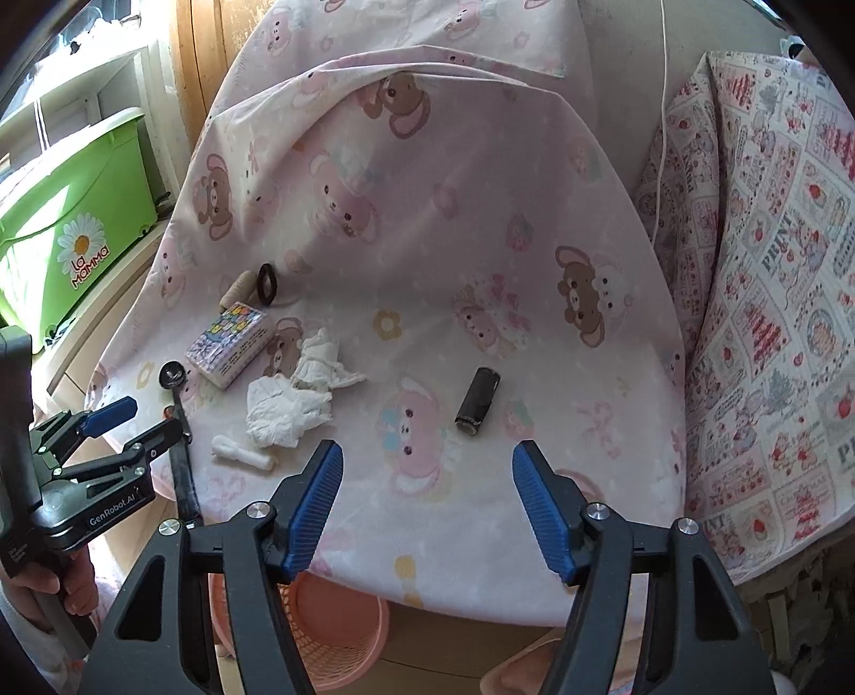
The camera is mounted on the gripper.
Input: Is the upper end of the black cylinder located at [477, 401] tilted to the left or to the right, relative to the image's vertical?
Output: Right
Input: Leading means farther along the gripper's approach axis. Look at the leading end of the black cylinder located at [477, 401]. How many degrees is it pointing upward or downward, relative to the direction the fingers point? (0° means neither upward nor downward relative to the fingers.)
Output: 36 degrees up
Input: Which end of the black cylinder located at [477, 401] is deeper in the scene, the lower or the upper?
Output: Upper
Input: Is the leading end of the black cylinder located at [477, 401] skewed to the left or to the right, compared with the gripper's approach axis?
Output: Right
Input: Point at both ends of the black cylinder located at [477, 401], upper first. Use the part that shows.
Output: [490, 368] and [464, 433]
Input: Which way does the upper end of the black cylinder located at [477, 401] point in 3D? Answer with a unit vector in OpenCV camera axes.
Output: [0.40, -0.68, 0.61]
